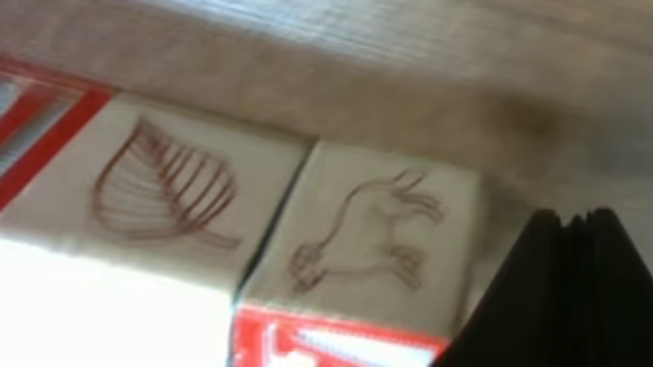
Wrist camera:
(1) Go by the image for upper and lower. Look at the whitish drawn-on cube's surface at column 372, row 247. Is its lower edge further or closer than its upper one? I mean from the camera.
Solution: closer
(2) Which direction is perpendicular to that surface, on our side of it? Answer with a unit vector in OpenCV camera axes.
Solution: (0.04, -0.59, -0.81)
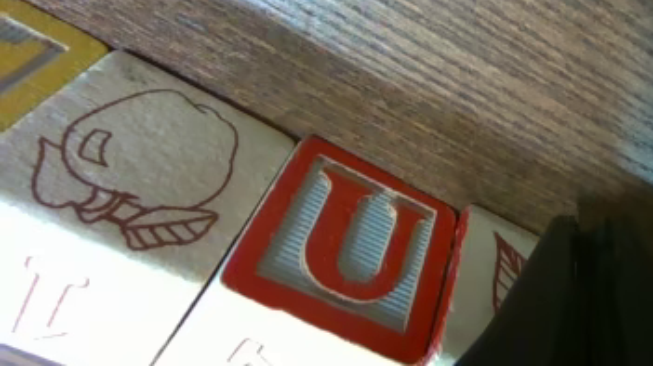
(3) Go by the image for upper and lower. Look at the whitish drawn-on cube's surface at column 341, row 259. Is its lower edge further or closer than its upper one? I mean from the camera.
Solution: closer
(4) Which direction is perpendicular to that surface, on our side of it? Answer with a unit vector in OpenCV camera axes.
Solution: (0.29, -0.61, -0.74)
